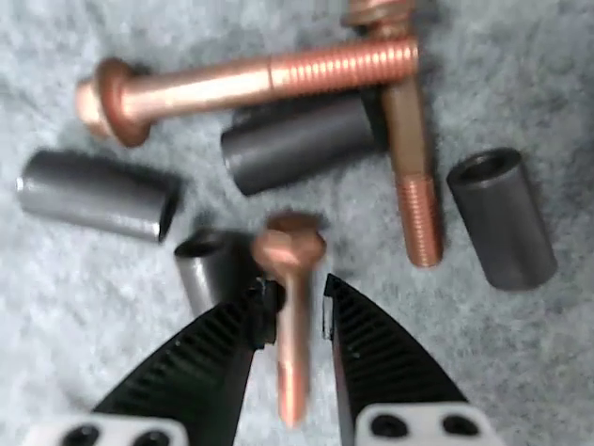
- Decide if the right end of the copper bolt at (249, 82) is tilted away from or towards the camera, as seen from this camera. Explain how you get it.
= Ends: right (417, 53); left (77, 111)
Axis, left to right (right, down, forward): x=0.98, y=-0.09, z=-0.20
Result: Towards
